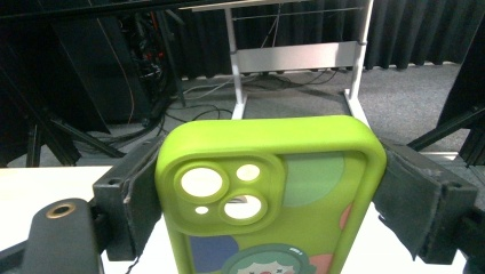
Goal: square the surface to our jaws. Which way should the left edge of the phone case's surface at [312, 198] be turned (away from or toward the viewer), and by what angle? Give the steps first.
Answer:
Normal (right, down, forward): (0.09, 0.46, -0.88)
Line between the fingertips: (1.00, 0.01, 0.01)
Result: Turn it 5° away from the viewer
